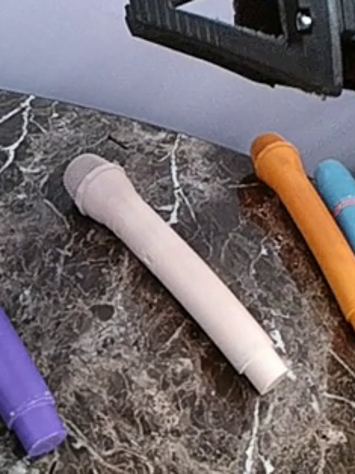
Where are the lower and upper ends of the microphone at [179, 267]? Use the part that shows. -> [275, 384] and [73, 160]
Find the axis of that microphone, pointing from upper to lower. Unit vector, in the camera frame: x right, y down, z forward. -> x=0.64, y=0.64, z=-0.42
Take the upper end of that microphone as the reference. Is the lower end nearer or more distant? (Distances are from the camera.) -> Nearer.
